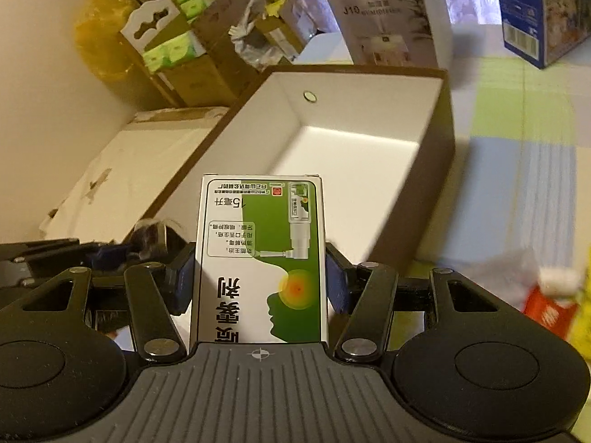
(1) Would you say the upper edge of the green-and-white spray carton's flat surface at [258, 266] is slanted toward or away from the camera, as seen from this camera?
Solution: away
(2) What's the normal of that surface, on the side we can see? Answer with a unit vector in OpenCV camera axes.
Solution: (0.06, -0.38, -0.92)
